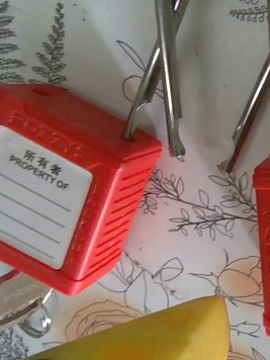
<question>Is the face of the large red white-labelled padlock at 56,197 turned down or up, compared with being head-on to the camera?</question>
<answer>Down.</answer>
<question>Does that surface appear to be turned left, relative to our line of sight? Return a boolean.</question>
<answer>True</answer>
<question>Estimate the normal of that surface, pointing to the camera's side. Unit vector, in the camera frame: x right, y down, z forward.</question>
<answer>x=-0.52, y=0.25, z=-0.81</answer>
